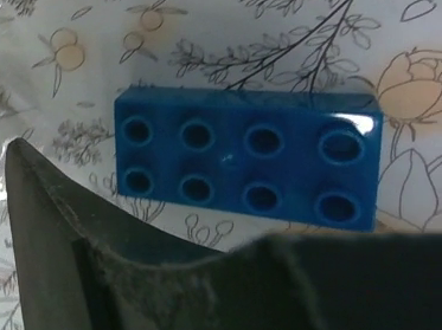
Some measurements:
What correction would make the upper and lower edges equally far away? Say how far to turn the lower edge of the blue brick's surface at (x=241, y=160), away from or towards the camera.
Turn it towards the camera by 19 deg
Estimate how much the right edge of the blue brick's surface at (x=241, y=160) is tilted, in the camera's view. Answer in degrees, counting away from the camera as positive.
-8
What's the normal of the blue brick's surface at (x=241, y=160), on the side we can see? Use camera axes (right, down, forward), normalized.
[-0.16, 0.34, -0.93]
